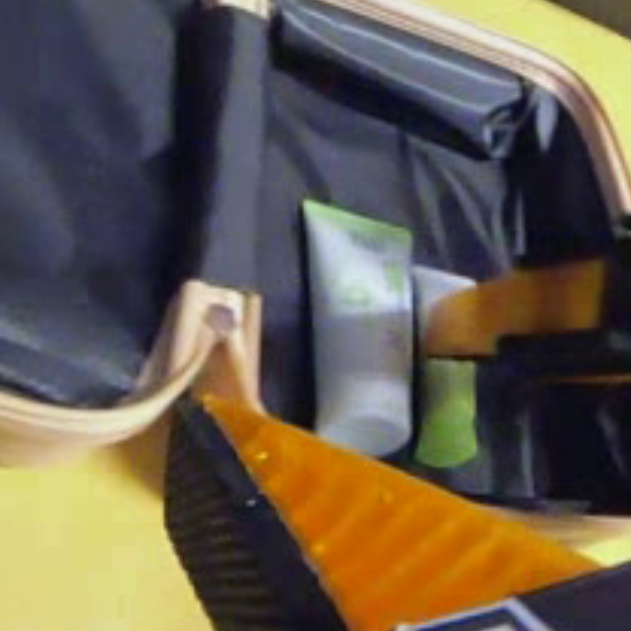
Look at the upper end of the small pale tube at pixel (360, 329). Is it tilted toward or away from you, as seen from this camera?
away from me
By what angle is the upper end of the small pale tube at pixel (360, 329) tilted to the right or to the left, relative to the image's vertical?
to the left by 3 degrees
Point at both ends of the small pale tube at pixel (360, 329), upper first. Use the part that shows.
(349, 198) and (365, 459)
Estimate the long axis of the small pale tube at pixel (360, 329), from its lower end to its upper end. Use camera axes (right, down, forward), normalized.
(-0.04, -0.78, 0.62)
